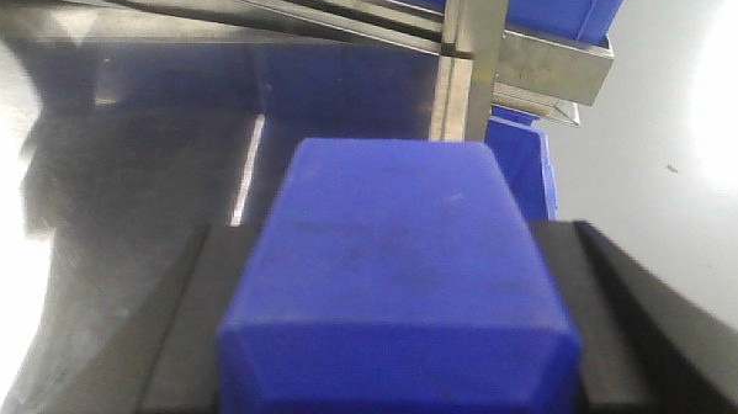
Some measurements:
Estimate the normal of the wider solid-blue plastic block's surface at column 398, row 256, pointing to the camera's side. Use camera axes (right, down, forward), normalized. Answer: (-0.02, -0.85, -0.53)
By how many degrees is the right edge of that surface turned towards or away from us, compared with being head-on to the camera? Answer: 0°.
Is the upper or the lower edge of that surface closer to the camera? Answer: Lower.
